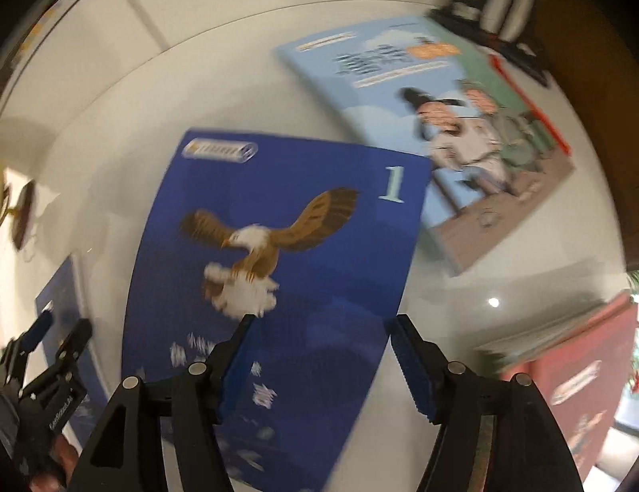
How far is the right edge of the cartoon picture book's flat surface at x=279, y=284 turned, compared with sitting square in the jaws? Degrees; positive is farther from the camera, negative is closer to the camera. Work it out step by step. Normal (right, down, forward): [-0.12, -0.17, -0.98]
Line between the fingertips: [1.00, 0.00, -0.01]
Result: -6
